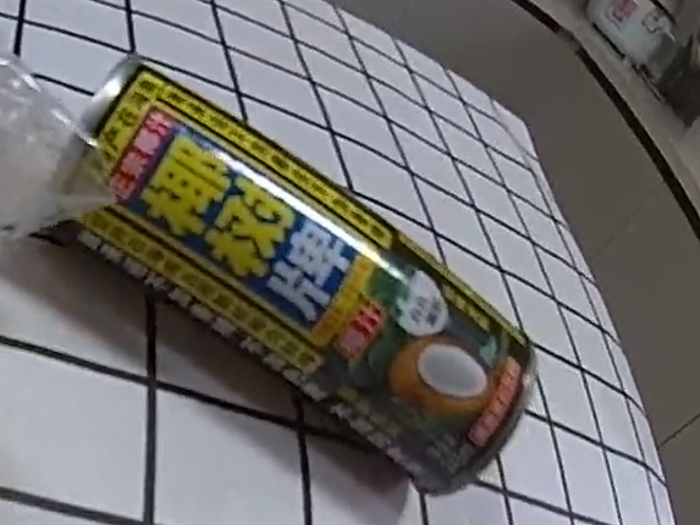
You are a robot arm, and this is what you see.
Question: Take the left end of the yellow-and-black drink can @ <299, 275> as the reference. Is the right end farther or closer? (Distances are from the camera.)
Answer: Farther

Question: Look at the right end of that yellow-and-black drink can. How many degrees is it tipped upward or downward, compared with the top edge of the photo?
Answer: Down by 37°

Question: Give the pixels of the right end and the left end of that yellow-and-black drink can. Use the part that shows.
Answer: <502, 448> and <76, 126>

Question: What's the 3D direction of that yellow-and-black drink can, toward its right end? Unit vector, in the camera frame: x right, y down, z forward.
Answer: x=0.79, y=0.57, z=0.23

